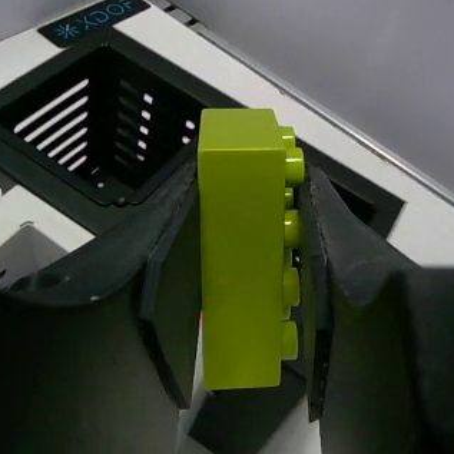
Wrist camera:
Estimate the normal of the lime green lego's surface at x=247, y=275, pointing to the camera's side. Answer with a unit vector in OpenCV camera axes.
[0.01, 0.40, -0.92]
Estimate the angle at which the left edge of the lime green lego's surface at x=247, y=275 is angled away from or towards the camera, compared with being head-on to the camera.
towards the camera by 3 deg
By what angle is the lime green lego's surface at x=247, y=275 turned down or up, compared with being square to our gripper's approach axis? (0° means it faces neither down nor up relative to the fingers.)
up by 38 deg
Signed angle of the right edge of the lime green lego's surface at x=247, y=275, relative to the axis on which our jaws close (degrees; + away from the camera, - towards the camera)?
6
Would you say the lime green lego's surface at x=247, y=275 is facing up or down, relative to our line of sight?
down
